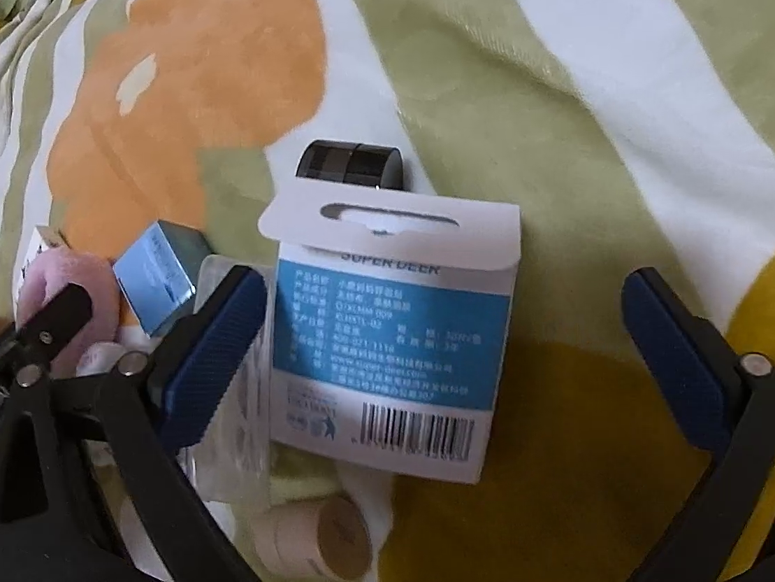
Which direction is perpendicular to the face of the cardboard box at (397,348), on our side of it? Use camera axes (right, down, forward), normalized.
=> [-0.21, 0.16, -0.96]
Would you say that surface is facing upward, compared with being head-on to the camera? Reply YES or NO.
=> NO
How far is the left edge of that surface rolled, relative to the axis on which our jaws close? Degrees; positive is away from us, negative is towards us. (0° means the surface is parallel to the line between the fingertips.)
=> 5
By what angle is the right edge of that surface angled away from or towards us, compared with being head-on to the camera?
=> Towards us by 11 degrees
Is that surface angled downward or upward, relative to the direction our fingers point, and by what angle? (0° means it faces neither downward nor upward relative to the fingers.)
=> Upward by 24 degrees
